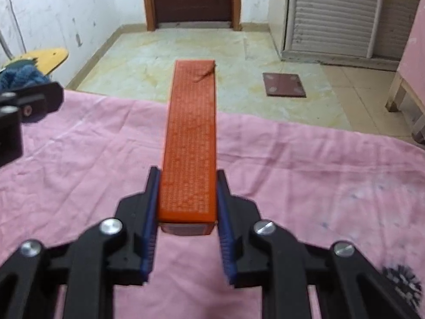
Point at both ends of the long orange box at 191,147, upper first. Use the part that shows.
196,59 and 185,234

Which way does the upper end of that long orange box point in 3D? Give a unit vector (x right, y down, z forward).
(0.01, -0.88, 0.47)

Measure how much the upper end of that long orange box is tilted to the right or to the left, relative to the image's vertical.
To the right by 4°.

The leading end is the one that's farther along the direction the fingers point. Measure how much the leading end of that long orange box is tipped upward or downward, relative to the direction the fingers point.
Upward by 38°.

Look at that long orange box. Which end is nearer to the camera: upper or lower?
The lower end.

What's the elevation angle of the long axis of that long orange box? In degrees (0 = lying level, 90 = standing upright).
11°.

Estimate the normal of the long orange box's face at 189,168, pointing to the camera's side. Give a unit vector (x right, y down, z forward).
(0.04, -0.48, -0.88)

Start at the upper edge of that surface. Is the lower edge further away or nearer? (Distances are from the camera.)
Nearer.

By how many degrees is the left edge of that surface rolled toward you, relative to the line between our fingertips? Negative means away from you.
-3

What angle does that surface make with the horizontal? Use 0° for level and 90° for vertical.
10°.

